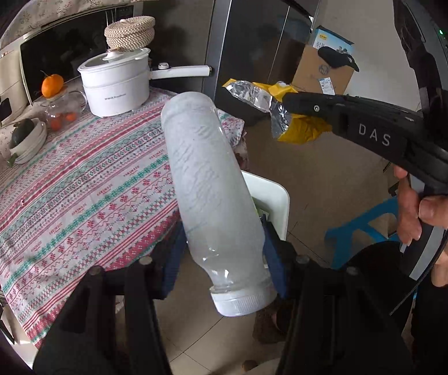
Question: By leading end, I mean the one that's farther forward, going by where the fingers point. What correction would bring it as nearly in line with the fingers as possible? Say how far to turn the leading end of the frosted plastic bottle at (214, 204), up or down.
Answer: turn it down by 56°

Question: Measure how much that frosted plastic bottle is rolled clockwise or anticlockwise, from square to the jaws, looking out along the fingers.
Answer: anticlockwise by 21°

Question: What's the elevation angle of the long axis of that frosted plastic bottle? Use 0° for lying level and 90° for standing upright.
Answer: 15°

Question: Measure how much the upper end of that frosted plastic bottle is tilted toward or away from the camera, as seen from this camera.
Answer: away from the camera by 19°

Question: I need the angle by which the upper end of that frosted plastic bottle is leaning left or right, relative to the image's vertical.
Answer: left by 17°

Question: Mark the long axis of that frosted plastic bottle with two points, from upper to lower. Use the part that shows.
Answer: (182, 93) and (250, 313)

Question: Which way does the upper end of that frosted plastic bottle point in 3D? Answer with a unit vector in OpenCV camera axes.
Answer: (-0.30, -0.91, 0.28)

